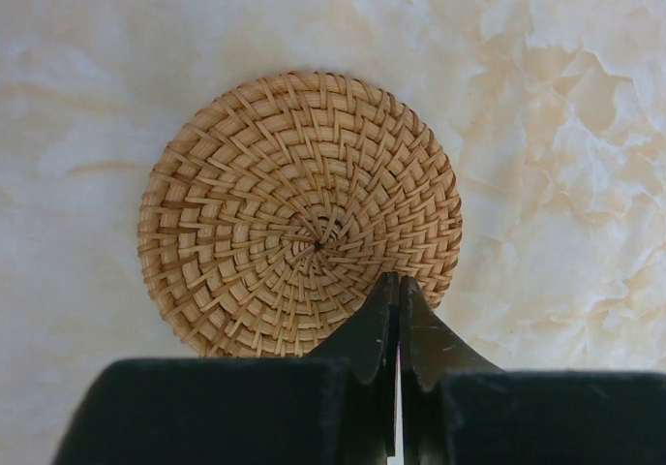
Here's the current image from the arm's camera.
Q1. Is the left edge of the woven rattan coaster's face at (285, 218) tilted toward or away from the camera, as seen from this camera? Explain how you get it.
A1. Normal (right, down, forward): (0.29, 0.22, -0.93)
Result: toward

